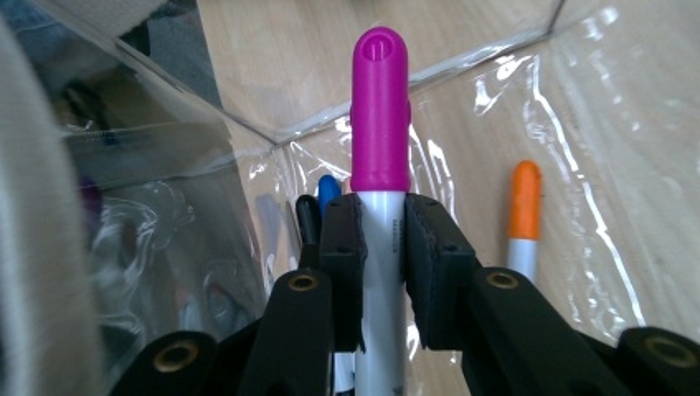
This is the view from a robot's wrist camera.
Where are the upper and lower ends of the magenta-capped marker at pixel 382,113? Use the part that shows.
386,27 and 379,191
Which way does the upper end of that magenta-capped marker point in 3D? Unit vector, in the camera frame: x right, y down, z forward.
x=0.04, y=-1.00, z=-0.01
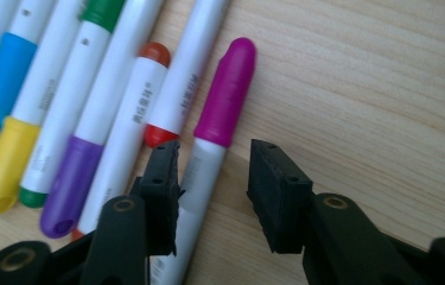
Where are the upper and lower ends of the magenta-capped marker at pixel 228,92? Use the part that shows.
248,38 and 209,142
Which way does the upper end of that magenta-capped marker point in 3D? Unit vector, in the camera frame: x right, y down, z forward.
x=0.35, y=-0.94, z=-0.03
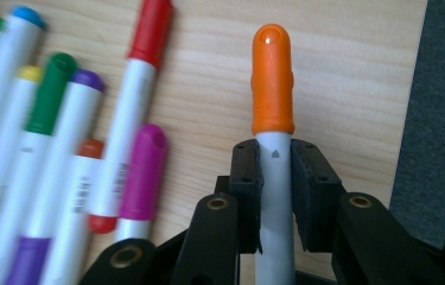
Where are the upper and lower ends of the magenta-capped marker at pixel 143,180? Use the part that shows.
154,124 and 131,241
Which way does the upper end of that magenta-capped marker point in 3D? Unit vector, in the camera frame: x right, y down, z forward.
x=0.16, y=-0.98, z=0.13
